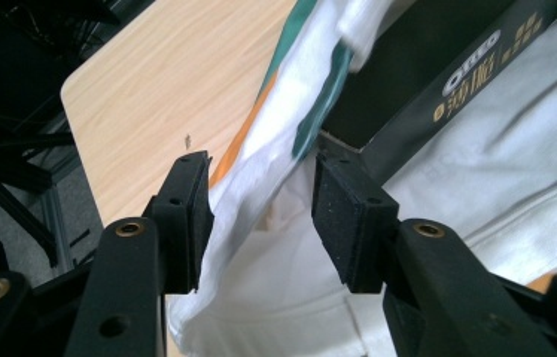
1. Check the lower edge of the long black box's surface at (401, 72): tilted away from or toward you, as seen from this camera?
toward
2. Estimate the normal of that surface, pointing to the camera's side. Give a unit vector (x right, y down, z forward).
[-0.32, -0.38, -0.86]
